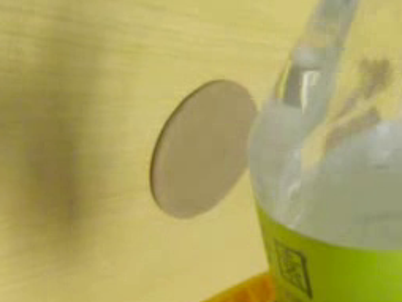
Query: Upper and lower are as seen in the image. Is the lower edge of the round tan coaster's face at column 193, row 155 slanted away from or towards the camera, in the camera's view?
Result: Away
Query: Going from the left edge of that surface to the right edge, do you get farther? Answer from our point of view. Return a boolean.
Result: True
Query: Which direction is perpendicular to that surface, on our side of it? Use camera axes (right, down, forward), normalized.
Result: (0.76, 0.33, -0.56)
